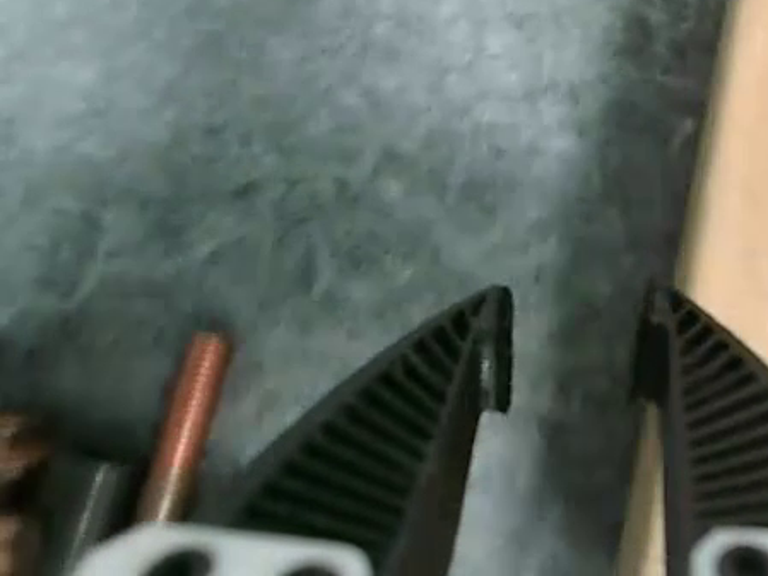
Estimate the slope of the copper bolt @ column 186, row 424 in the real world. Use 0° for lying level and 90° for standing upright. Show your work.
Ends: upper column 213, row 333; lower column 159, row 523
Axis, lower to upper (right, down, forward): x=0.22, y=-0.98, z=0.00
Up: x=-0.25, y=0.05, z=-0.97
Result: 6 degrees
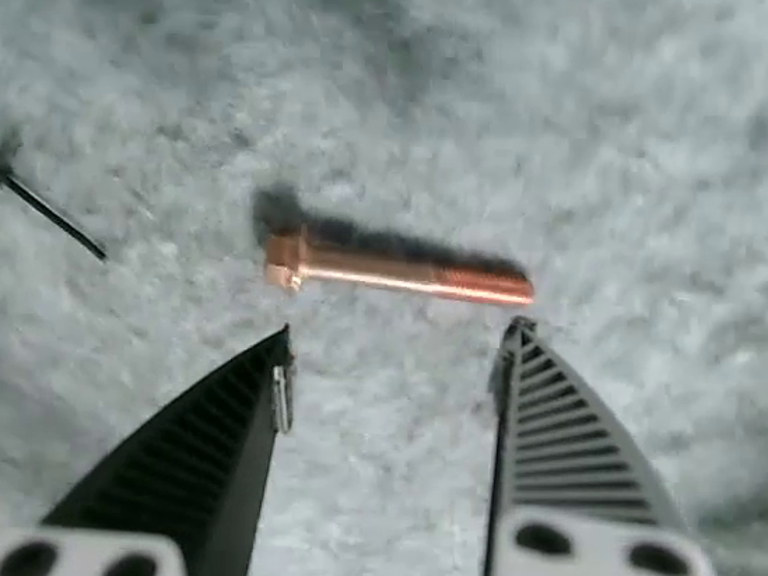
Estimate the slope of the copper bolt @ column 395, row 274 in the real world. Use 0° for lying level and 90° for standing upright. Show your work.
Ends: right column 533, row 295; left column 264, row 254
Axis, left to right (right, down, forward): x=0.98, y=0.14, z=0.17
Up: x=0.05, y=0.46, z=-0.89
Result: 2 degrees
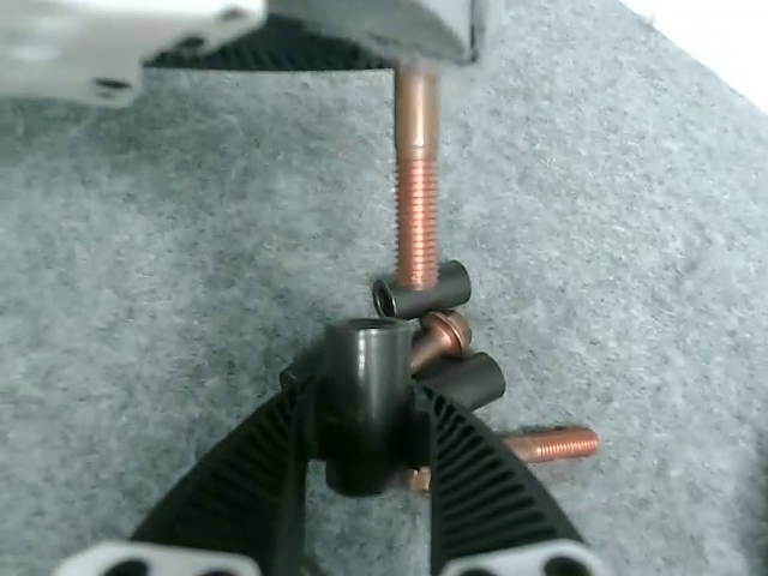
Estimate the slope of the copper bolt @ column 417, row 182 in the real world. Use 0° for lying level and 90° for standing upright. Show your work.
Ends: lower column 416, row 289; upper column 418, row 66
Axis, upper to lower (right, down, forward): x=0.00, y=0.99, z=0.16
Up: x=0.23, y=-0.54, z=-0.81
Result: 42 degrees
